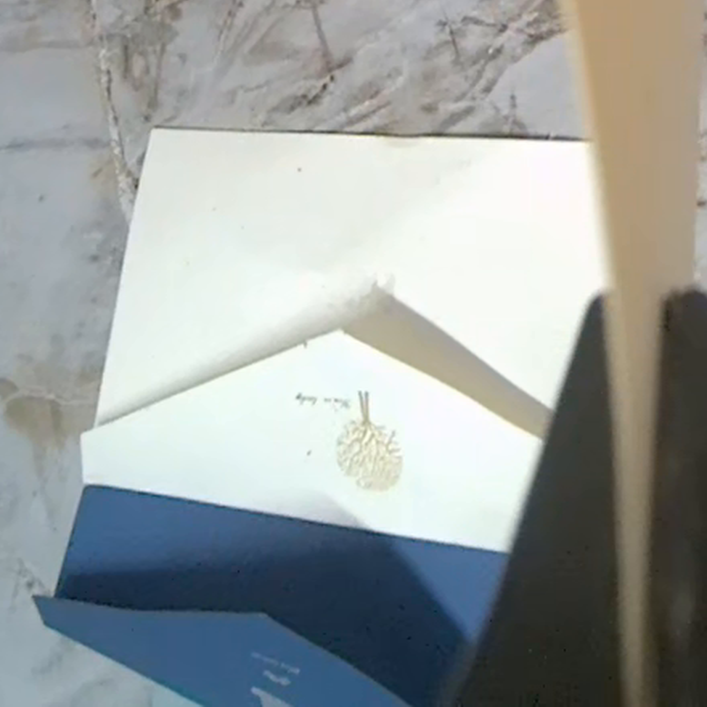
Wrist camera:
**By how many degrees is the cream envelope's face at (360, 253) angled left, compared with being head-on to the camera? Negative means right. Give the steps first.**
Normal (right, down, forward): [-0.54, 0.05, -0.84]
Result: 33

